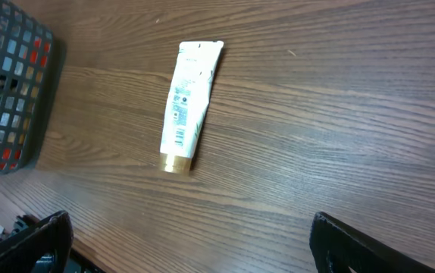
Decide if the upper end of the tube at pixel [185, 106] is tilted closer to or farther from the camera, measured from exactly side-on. farther from the camera
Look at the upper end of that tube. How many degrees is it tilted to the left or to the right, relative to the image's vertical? 12 degrees to the right
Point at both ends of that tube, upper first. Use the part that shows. [200, 36] and [172, 172]
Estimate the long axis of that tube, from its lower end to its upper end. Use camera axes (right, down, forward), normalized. (0.18, -0.97, 0.17)
